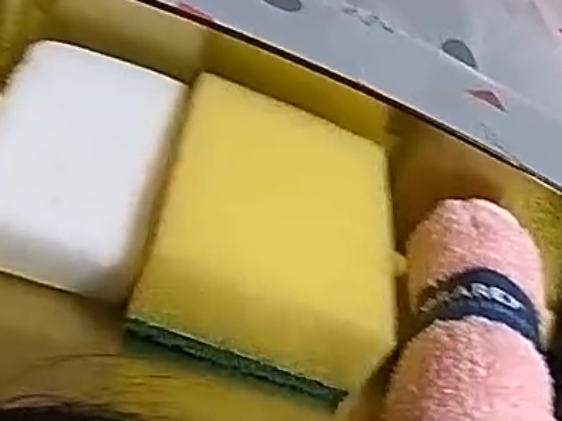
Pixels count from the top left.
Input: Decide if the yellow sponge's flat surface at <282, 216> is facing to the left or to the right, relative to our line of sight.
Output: right
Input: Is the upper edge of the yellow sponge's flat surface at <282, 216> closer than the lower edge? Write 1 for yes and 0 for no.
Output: 0
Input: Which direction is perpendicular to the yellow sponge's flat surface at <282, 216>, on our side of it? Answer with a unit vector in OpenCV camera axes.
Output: x=0.40, y=-0.70, z=-0.59
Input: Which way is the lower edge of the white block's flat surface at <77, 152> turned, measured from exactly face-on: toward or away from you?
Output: toward
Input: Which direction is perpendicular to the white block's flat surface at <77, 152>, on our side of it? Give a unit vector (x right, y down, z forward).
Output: x=0.34, y=-0.70, z=-0.63
